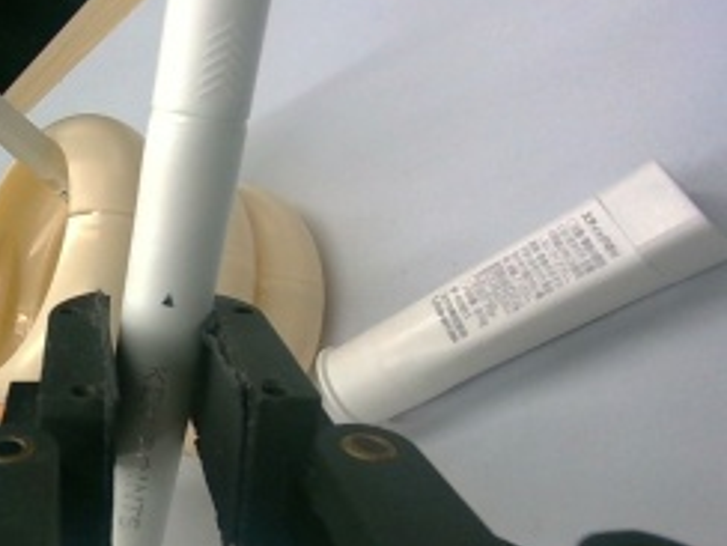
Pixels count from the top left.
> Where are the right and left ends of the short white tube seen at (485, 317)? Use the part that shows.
(693, 205) and (323, 406)
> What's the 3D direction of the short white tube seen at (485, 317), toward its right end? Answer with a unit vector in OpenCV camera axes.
(0.77, -0.55, -0.32)
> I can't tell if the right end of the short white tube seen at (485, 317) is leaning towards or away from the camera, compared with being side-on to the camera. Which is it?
Towards the camera.
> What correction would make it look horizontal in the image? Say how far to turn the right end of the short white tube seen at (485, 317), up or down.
Turn it down by 28°.
